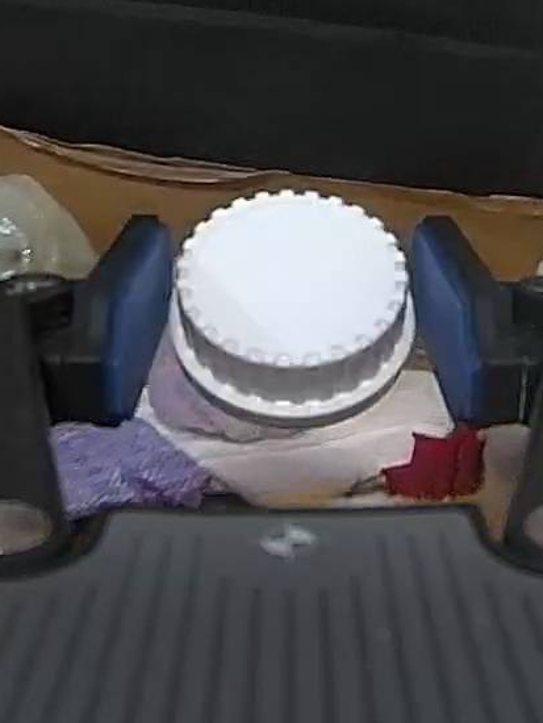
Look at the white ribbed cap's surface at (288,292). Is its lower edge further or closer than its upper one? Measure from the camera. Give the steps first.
Normal (right, down, forward): (0.00, -0.56, -0.83)
Result: Closer.
